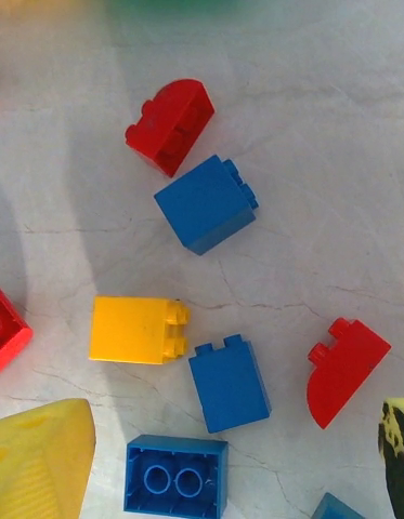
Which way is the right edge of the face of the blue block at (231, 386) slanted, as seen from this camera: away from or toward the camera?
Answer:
Toward
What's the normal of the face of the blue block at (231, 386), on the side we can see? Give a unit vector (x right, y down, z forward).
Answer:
[-0.24, -0.15, -0.96]
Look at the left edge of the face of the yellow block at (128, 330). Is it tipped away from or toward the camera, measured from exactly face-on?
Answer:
Away
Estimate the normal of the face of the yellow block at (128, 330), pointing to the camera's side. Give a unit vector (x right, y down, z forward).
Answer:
[-0.22, -0.16, -0.96]
